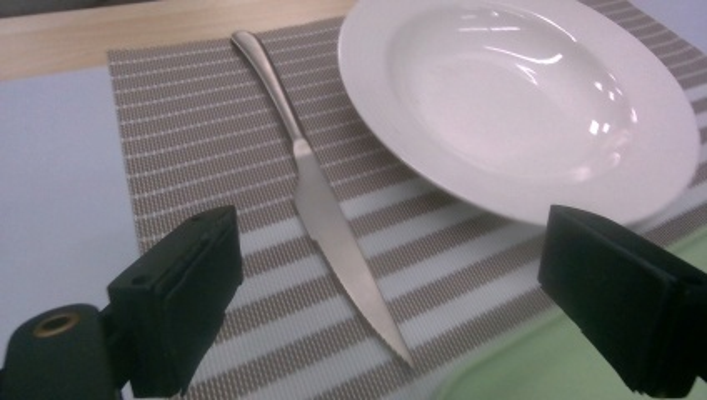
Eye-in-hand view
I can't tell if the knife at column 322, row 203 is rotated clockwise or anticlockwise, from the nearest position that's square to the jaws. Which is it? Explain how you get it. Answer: Ends: upper column 246, row 28; lower column 396, row 373
Axis, lower to upper (right, down, forward): (-0.39, -0.82, 0.41)
Fingers: (0.00, -0.32, 0.95)
Result: Anticlockwise.
